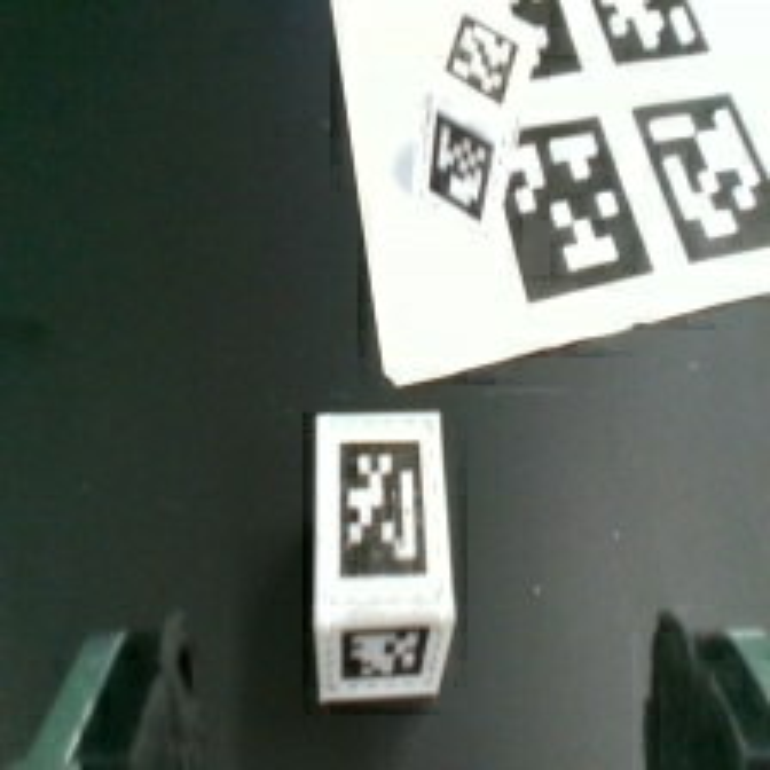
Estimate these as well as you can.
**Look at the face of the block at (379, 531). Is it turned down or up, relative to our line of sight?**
up

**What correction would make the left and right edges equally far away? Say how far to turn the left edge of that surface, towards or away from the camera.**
turn it 4° away from the camera

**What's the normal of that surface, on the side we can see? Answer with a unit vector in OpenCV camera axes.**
[0.08, -0.54, -0.84]

